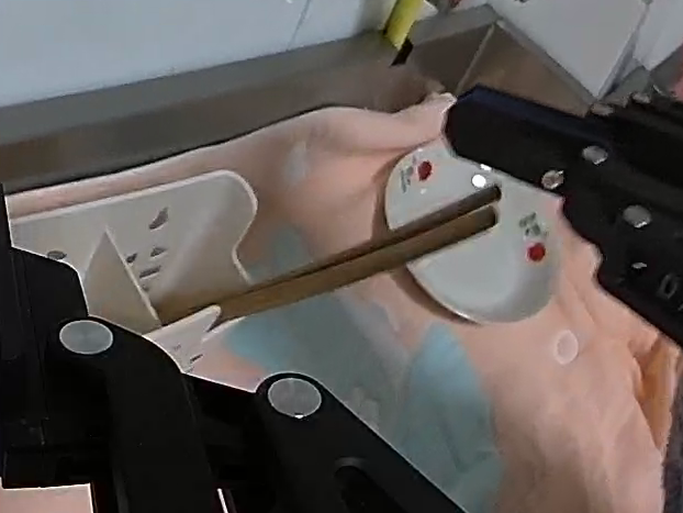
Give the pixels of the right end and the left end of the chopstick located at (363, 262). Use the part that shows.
(502, 199) and (217, 313)

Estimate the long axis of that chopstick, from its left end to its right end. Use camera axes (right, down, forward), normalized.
[0.85, -0.30, -0.44]

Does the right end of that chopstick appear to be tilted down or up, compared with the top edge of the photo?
up

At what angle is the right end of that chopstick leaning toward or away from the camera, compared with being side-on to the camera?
26° toward

